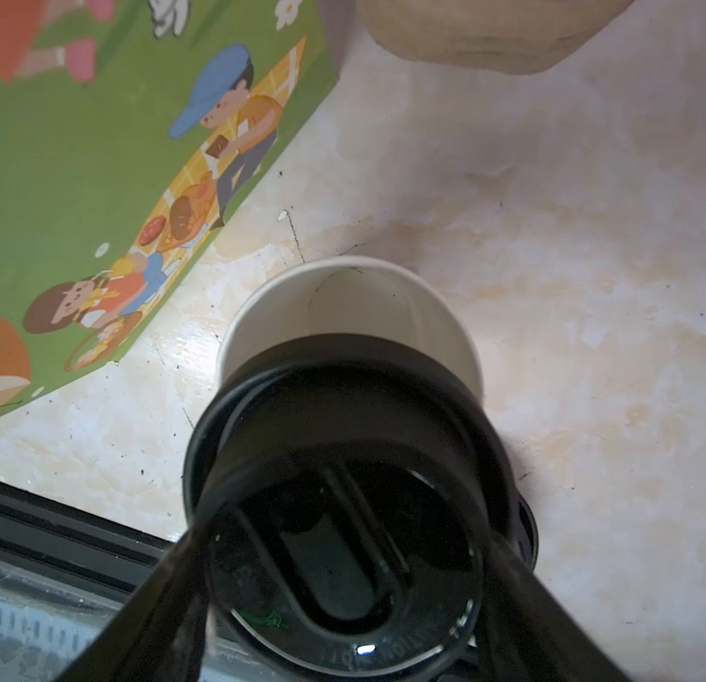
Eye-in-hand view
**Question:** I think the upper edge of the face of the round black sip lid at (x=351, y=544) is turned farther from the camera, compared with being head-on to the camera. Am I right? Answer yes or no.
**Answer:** no

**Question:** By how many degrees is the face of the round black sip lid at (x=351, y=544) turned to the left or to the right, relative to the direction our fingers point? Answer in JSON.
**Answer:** {"direction": "left", "degrees": 4}

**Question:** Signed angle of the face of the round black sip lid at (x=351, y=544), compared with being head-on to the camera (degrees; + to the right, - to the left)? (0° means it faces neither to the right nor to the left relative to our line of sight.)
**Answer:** -3

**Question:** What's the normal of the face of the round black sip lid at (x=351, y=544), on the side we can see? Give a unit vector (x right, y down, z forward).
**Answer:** (-0.03, 0.28, -0.96)

